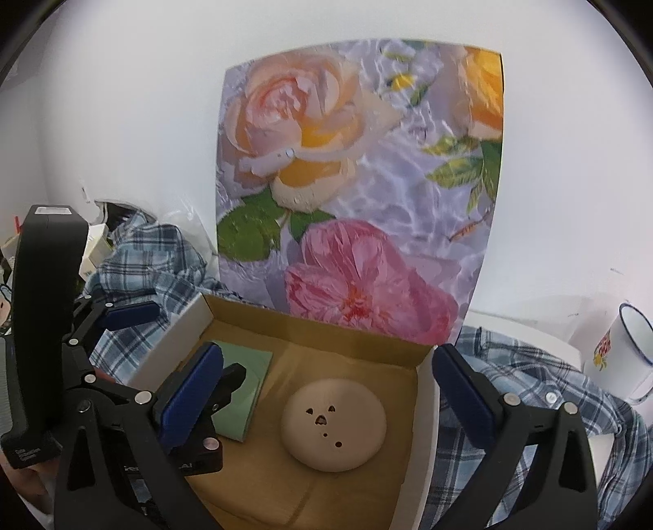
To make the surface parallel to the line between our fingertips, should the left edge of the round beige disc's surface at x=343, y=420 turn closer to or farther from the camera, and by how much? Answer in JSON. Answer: {"turn": "closer", "degrees": 3}
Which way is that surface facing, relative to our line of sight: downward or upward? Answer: up
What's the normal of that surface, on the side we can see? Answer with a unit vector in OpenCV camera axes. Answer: [-0.04, -0.77, -0.64]
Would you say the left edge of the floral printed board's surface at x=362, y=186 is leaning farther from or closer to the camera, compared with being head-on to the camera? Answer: farther
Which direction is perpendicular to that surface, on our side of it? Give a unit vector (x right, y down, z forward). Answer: [-0.42, 0.29, -0.86]
